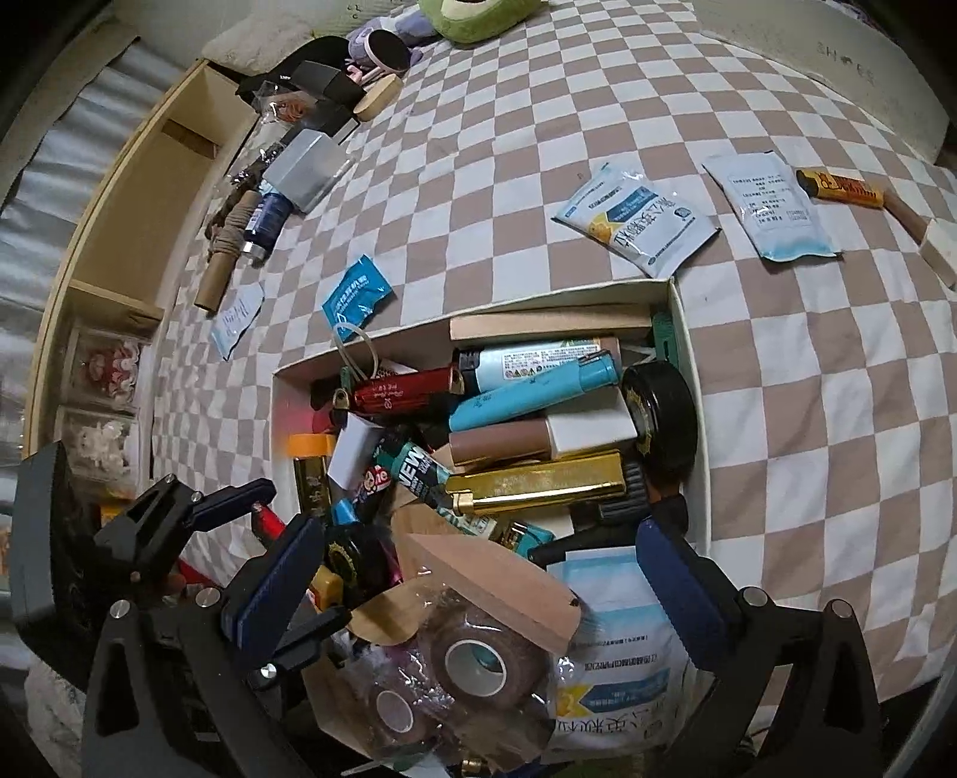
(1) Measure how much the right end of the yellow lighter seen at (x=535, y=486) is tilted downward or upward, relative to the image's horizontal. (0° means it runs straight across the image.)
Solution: 9° upward
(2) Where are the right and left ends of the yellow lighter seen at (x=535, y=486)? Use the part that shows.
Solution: (x=623, y=470) and (x=446, y=499)
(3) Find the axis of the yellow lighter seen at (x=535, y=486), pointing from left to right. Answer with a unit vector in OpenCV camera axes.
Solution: (0.95, -0.20, -0.23)
